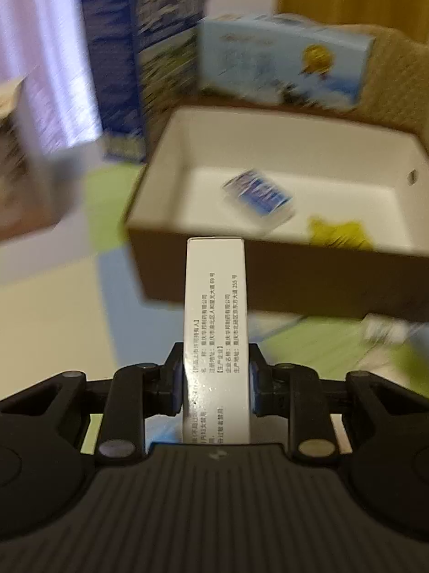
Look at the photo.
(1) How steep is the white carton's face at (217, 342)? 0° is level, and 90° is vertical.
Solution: 11°.
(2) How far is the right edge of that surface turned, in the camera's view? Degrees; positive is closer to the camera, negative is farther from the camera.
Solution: 0
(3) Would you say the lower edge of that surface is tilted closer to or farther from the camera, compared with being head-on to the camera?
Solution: Closer.
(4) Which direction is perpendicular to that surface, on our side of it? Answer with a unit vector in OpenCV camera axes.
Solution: x=-0.01, y=-0.40, z=-0.91
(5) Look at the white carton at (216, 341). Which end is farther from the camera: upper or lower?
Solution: Upper.
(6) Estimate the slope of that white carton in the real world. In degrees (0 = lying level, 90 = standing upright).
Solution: 11°.
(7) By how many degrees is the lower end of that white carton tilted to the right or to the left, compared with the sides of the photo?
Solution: 0°.
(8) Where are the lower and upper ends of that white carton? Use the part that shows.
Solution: (215, 443) and (216, 237)
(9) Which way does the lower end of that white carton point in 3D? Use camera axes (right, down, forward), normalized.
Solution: x=-0.01, y=0.91, z=-0.41
